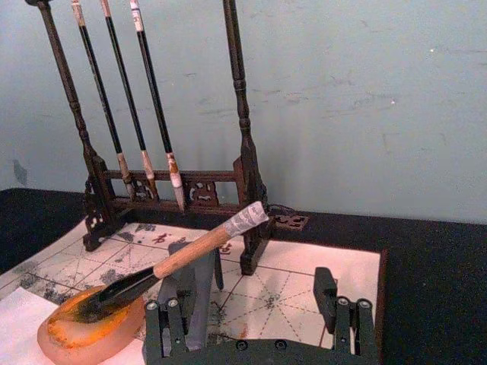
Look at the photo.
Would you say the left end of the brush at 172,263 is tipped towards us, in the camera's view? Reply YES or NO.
NO
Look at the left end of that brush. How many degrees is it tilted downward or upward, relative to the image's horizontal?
31° down
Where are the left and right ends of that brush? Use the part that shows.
57,333 and 264,208
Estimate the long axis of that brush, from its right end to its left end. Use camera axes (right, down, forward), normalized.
x=-0.80, y=0.52, z=0.29
